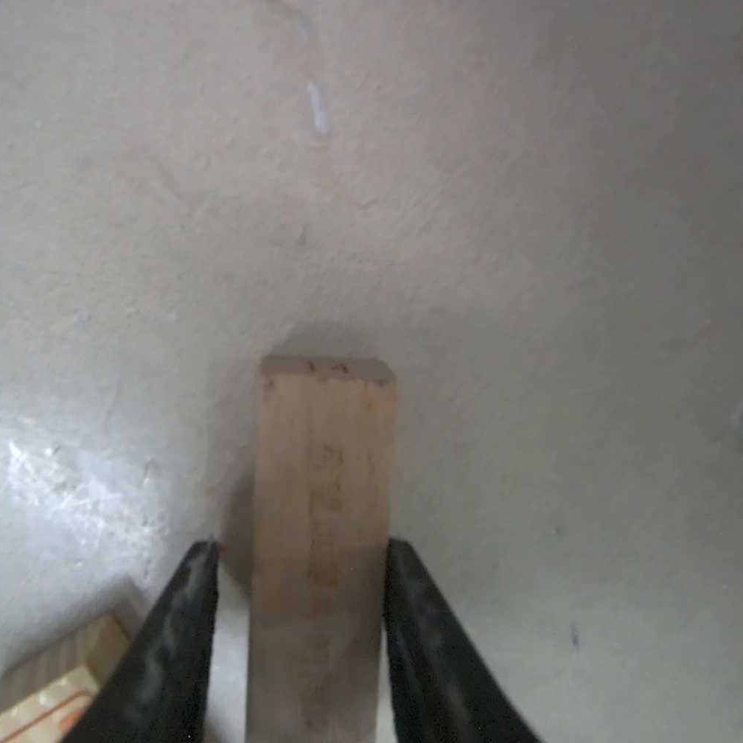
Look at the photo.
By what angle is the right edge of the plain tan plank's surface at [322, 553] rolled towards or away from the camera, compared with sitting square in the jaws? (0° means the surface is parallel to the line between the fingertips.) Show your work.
Normal (right, down, forward): [0.22, 0.20, -0.95]
Line between the fingertips: [0.99, -0.01, 0.15]
Result: away by 4 degrees
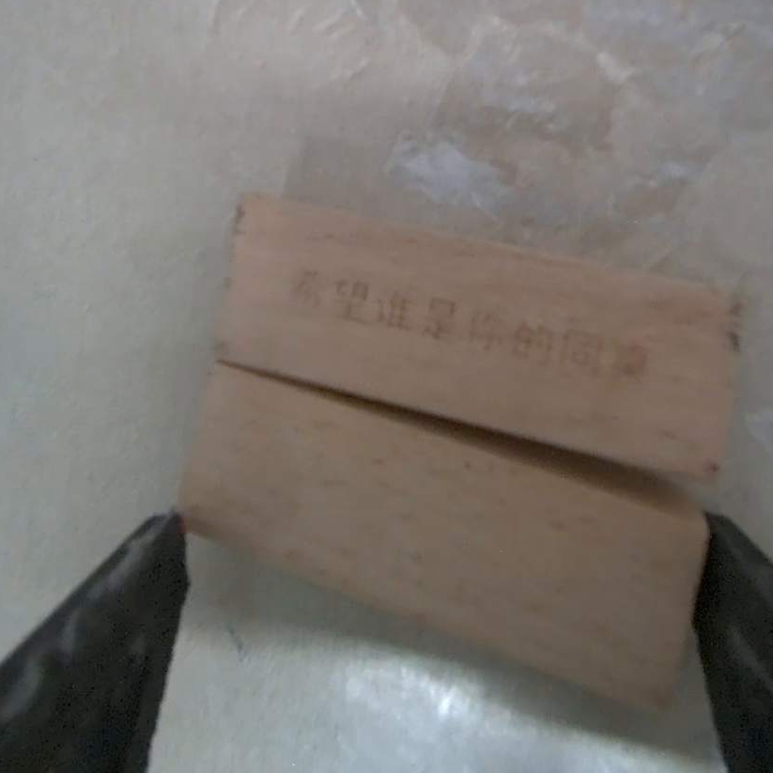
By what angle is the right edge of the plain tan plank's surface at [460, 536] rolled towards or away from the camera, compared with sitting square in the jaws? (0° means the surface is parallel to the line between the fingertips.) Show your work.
Normal (right, down, forward): [-0.24, 0.20, -0.95]
Line between the fingertips: [1.00, 0.00, -0.07]
Result: towards by 10 degrees
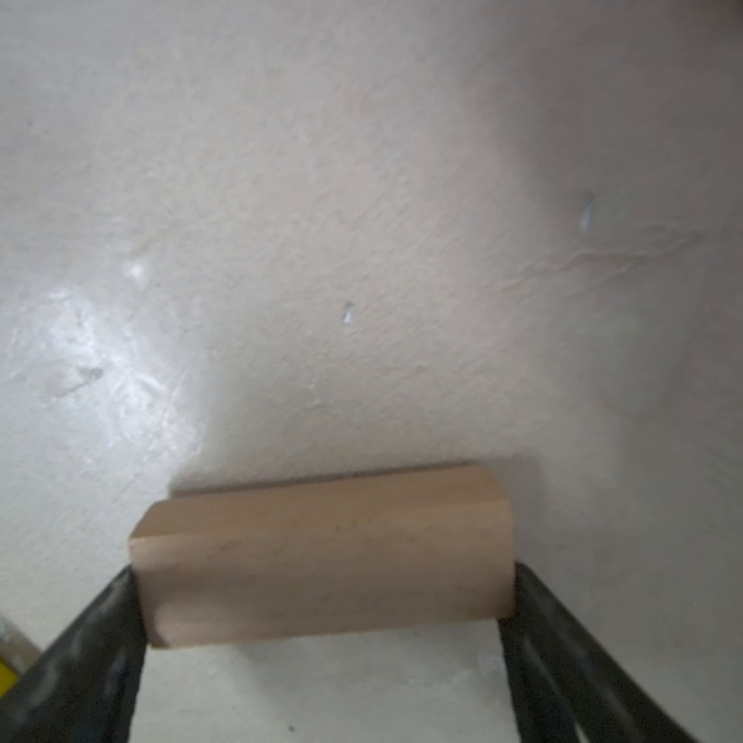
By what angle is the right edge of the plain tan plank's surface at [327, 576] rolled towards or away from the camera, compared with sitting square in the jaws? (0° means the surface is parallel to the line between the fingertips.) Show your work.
Normal (right, down, forward): [0.09, 0.19, -0.98]
Line between the fingertips: [0.99, -0.01, 0.12]
Result: towards by 2 degrees
